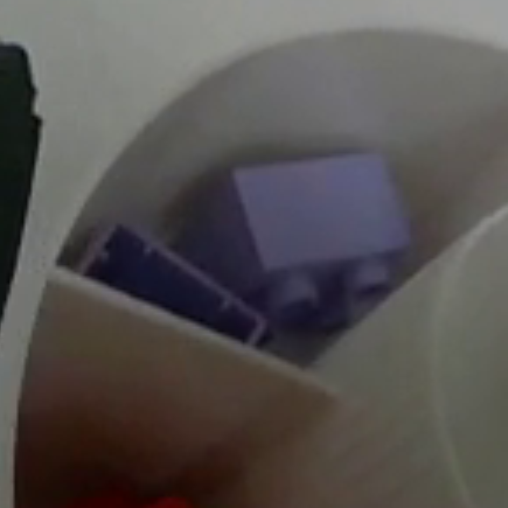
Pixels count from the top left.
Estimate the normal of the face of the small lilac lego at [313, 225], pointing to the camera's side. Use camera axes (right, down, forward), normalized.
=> x=0.68, y=-0.14, z=-0.72
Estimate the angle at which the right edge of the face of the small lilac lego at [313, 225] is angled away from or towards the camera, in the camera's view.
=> 46 deg away.
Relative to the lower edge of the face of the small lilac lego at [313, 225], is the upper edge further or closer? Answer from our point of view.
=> Further.
